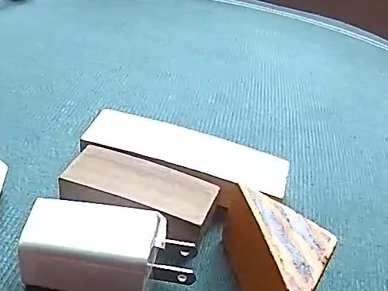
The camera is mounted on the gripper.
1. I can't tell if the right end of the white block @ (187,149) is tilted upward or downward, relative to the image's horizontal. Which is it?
Down.
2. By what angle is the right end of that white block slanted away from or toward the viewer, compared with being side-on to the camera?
10 degrees toward.
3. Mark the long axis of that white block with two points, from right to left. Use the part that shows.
(287,183) and (84,122)
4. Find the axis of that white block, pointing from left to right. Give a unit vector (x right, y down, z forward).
[0.95, 0.26, -0.16]
